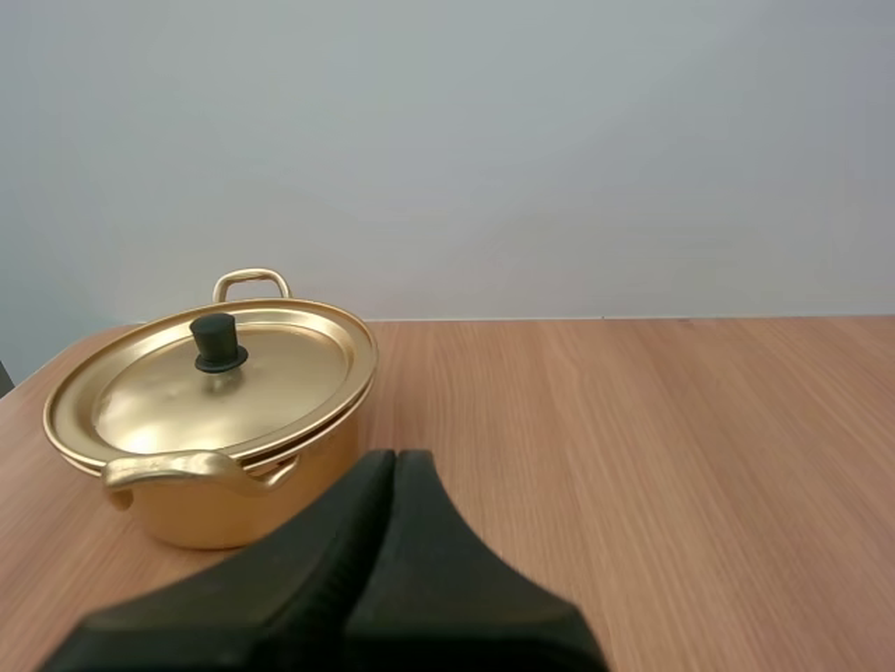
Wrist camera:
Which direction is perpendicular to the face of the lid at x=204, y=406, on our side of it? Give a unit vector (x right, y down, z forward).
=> [-0.06, -0.88, -0.47]
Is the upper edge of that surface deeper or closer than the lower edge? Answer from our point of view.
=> Deeper.
